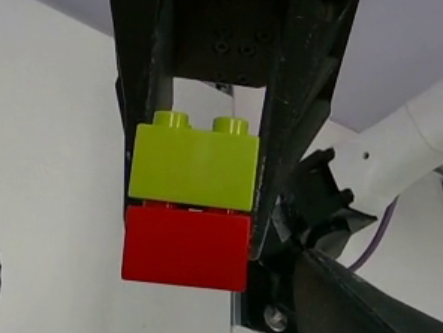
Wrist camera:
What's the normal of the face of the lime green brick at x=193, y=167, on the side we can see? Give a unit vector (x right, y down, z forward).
(0.02, -0.17, -0.99)
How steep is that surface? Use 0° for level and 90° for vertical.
44°
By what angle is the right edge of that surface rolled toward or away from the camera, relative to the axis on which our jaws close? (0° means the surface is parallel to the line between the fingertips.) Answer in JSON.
{"direction": "toward", "degrees": 4}
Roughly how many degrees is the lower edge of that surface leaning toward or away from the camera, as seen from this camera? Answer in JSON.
{"direction": "toward", "degrees": 10}
